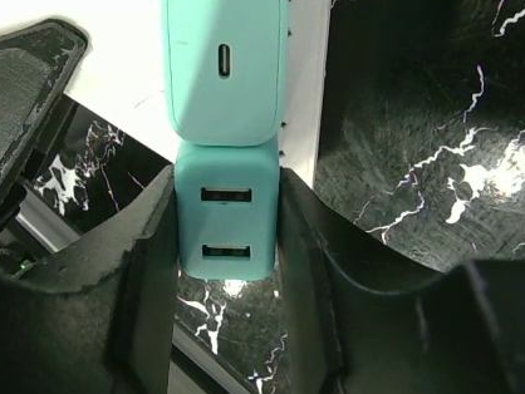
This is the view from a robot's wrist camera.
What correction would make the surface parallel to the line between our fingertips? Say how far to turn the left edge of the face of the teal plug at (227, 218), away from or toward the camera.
Turn it toward the camera by 2°.

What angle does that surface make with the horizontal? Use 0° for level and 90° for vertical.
33°.

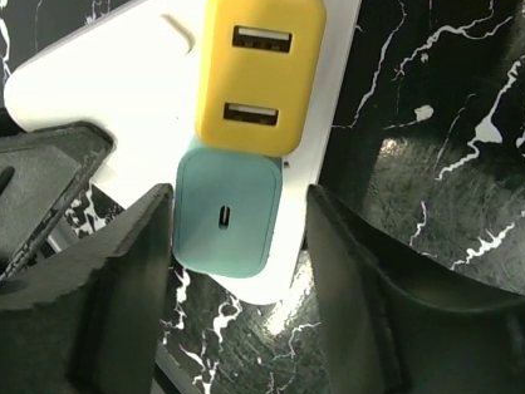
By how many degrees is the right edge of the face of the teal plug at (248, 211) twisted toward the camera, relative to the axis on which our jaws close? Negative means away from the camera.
8

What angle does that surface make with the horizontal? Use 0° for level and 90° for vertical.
35°.

